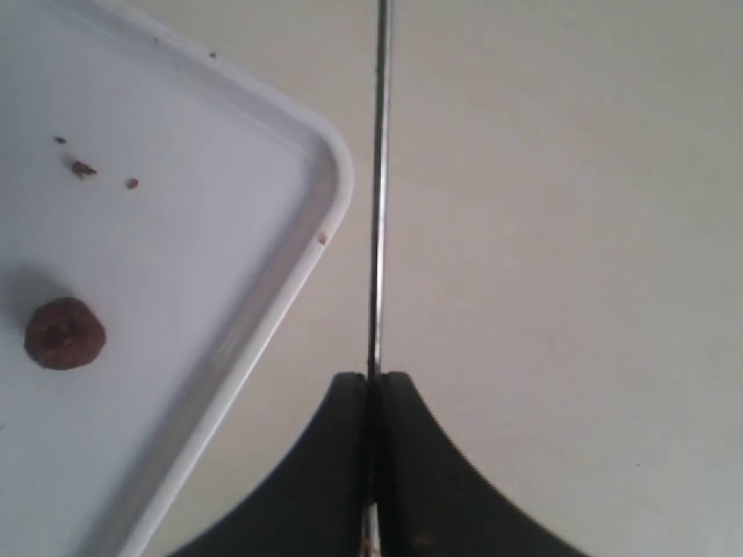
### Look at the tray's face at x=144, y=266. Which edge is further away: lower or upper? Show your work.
Normal (right, down, forward): (0.08, -0.14, -0.99)
Result: Upper.

